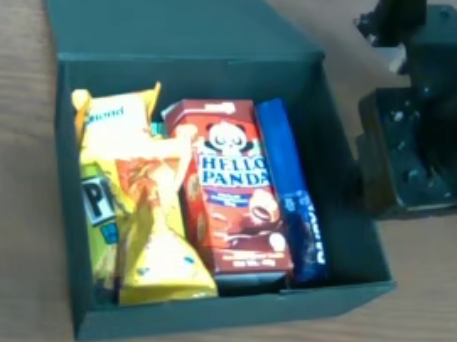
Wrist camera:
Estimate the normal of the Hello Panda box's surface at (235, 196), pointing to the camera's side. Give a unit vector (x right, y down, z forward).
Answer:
[0.37, -0.50, -0.78]
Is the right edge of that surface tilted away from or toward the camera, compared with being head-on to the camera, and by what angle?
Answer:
26° away
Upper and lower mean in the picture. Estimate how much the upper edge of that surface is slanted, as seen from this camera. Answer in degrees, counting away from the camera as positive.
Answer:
30
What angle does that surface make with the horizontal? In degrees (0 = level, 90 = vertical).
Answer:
4°
